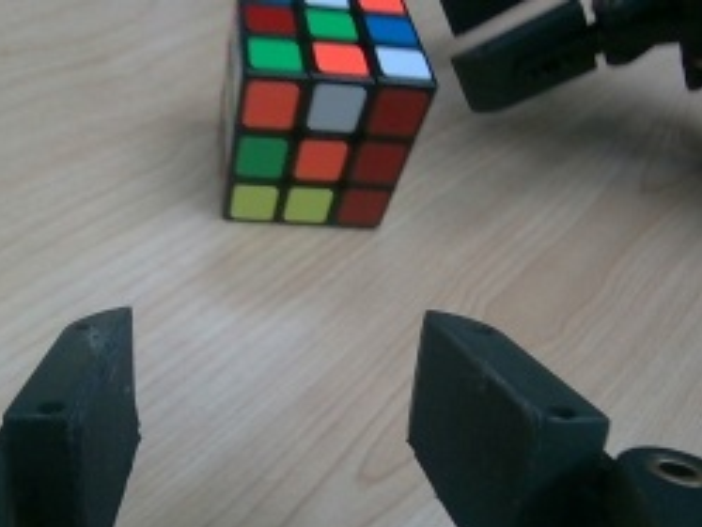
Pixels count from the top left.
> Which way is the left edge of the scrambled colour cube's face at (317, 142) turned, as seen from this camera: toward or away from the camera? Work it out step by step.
Normal (right, down, forward): x=0.17, y=0.73, z=-0.66
Result: Toward.
